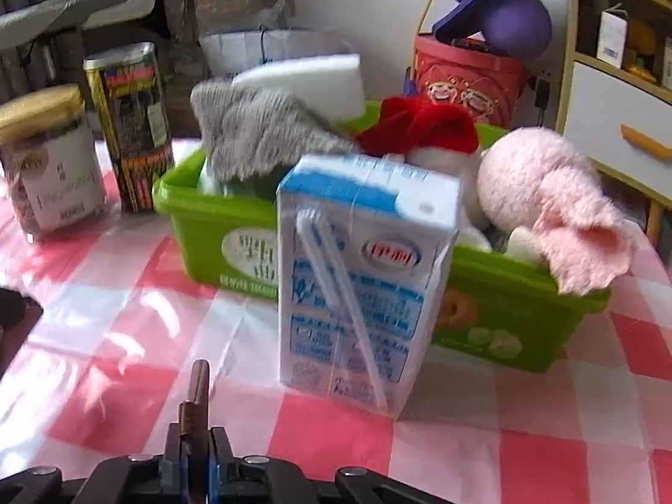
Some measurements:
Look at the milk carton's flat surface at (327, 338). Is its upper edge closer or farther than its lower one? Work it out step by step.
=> Normal (right, down, forward): (-0.26, 0.53, -0.81)
Result: closer
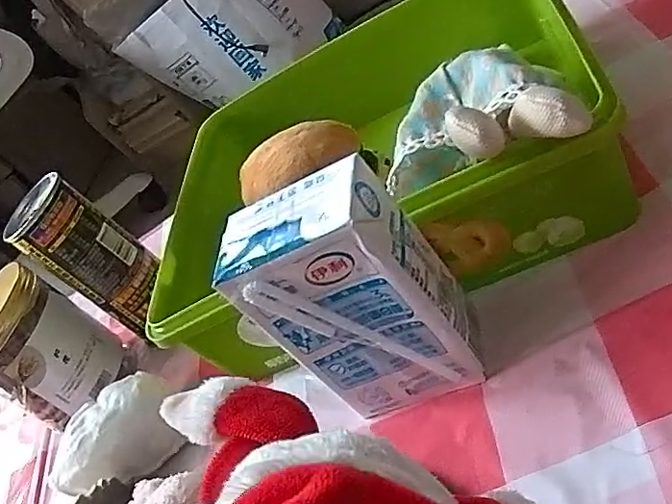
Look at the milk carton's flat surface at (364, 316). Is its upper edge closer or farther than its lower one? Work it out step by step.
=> Normal (right, down, forward): (-0.05, 0.68, -0.73)
Result: closer
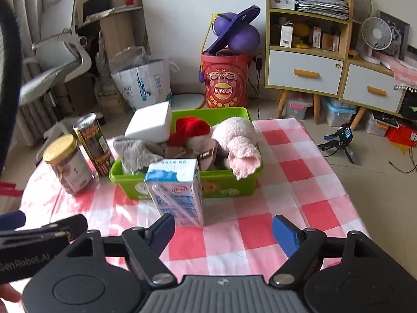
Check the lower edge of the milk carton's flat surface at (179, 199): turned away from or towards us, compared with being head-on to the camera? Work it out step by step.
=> Normal (right, down, forward): (-0.04, 0.64, -0.77)
Result: away from us
